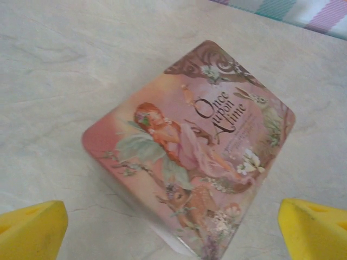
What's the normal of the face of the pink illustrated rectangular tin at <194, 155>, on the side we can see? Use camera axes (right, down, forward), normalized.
x=0.31, y=-0.40, z=-0.86
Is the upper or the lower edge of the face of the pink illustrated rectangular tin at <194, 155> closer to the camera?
Lower
